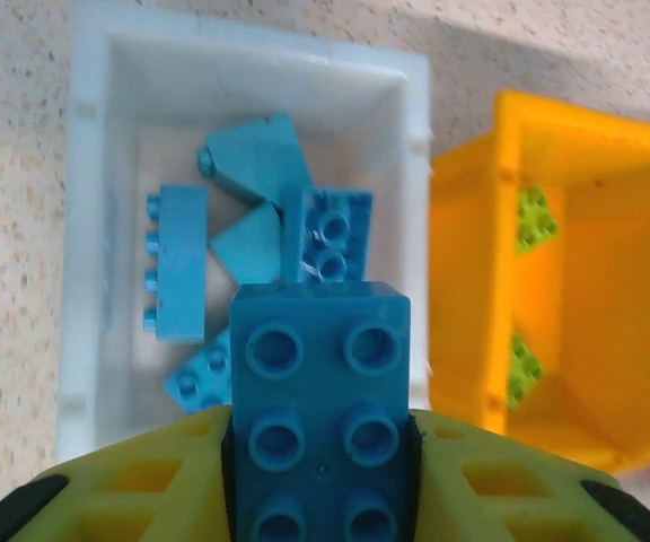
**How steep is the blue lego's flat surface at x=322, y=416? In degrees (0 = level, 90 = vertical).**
12 deg

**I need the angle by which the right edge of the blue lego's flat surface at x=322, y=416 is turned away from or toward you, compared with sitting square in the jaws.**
6 deg away from me

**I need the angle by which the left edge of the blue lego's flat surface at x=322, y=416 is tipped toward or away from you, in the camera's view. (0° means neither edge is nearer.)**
6 deg toward me

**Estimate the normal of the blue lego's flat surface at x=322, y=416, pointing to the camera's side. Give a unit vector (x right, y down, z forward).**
(0.10, 0.05, -0.99)

